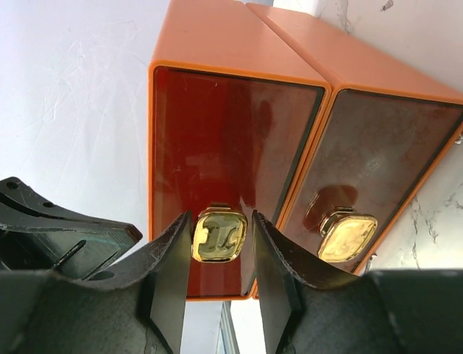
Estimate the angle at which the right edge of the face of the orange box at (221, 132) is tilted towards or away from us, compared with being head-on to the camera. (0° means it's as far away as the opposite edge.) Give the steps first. Normal (right, down, forward): [0.11, 0.62, -0.78]
Result: 5 degrees away
